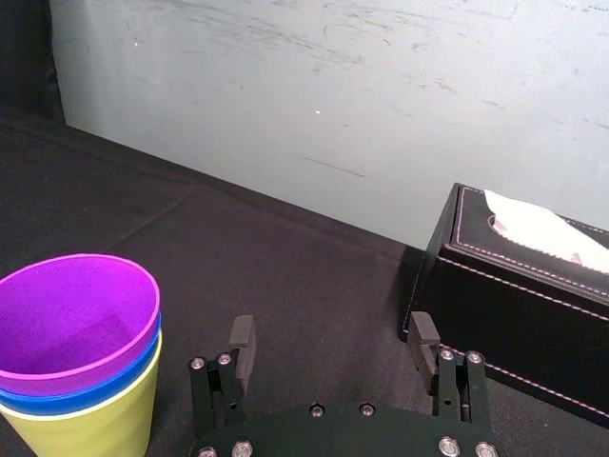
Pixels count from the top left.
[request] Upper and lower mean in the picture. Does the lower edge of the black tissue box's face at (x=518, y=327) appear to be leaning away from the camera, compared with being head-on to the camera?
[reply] Yes.
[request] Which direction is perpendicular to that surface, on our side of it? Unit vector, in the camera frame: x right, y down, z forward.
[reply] x=-0.39, y=0.47, z=-0.79
